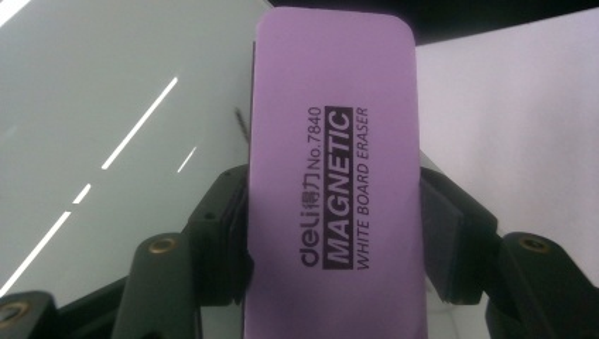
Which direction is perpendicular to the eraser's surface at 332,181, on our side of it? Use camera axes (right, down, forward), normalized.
(0.05, -0.08, -1.00)
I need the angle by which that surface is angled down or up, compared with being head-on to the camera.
3° up
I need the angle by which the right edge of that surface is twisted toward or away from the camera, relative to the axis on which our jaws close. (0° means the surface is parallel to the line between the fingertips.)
3° away
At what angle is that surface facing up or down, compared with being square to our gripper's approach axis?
22° up
